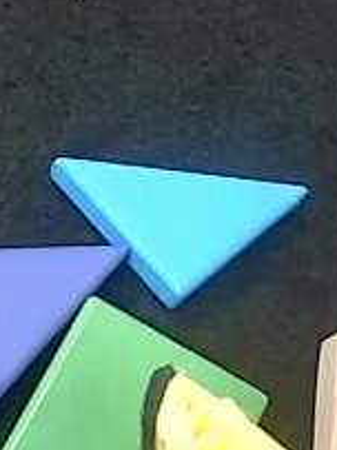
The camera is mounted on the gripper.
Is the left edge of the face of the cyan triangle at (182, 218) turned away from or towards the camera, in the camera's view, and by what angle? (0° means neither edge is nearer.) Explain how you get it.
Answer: Normal (right, down, forward): [0.18, -0.42, -0.89]
Result: Towards the camera by 12°.
